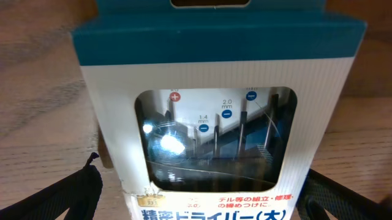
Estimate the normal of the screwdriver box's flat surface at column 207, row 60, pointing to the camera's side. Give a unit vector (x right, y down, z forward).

(0.00, 0.51, -0.86)

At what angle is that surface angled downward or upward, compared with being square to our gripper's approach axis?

Downward by 6°.

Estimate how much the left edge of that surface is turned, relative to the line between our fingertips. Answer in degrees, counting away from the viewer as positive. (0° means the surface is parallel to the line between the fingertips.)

0

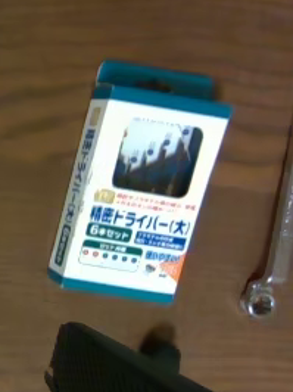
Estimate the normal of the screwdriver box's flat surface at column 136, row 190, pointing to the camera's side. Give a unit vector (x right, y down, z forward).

(0.54, 0.17, -0.83)

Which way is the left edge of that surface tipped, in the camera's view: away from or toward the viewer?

Toward the viewer.

